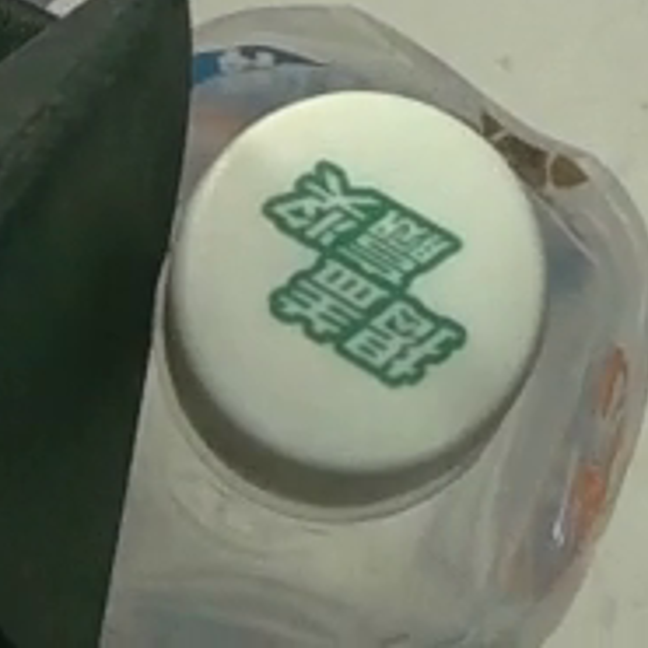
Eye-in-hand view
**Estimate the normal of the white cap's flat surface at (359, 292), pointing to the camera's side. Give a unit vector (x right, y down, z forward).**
[0.02, -0.17, -0.99]

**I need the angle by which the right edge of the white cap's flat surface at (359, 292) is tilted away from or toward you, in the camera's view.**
2 degrees away.

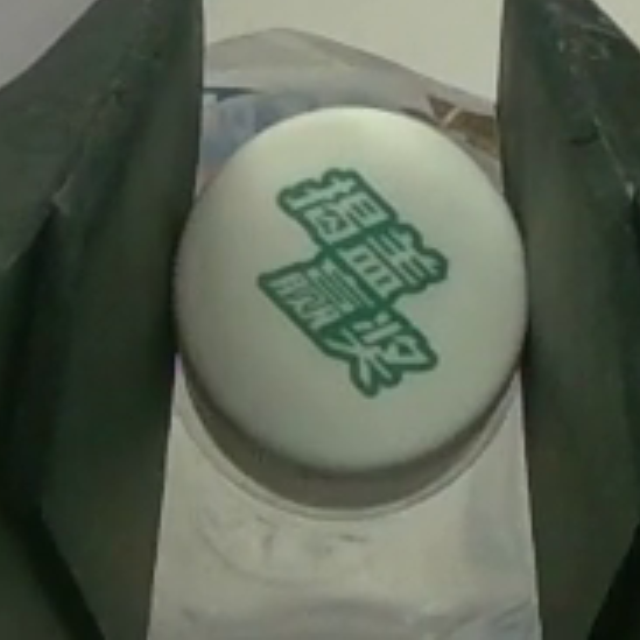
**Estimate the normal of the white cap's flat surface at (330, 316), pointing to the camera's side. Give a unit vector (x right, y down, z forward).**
[-0.07, -0.29, -0.95]

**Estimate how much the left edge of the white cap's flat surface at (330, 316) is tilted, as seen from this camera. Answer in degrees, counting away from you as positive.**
4

